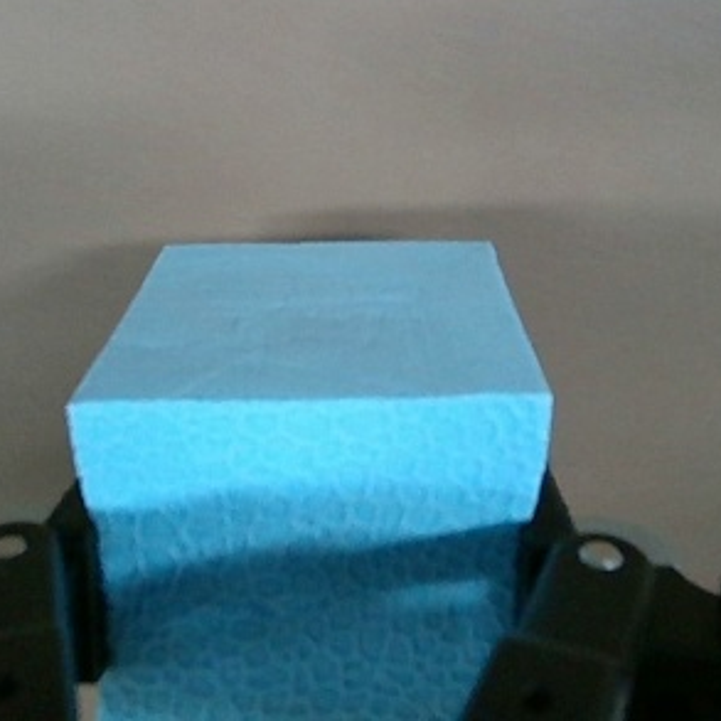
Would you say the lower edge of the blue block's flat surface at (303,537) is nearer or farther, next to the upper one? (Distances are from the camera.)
Farther.
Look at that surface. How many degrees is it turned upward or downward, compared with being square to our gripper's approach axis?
Down by 10°.
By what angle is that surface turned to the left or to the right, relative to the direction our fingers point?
Right by 4°.
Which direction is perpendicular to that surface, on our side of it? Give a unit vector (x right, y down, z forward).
x=0.04, y=0.47, z=-0.88
